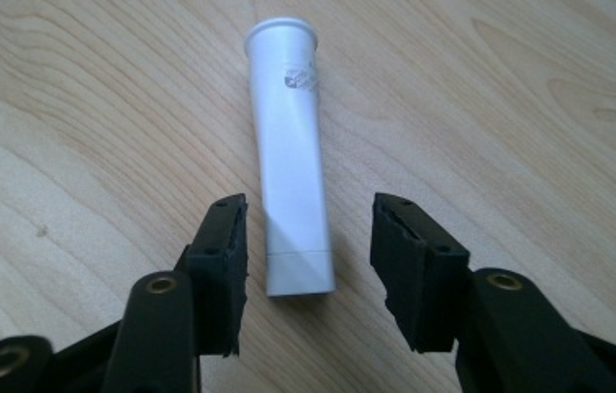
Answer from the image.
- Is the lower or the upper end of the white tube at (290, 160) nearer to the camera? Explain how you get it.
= Ends: upper (277, 18); lower (301, 293)
Axis, lower to upper (right, down, forward): x=-0.09, y=-0.98, z=0.20
Result: Lower
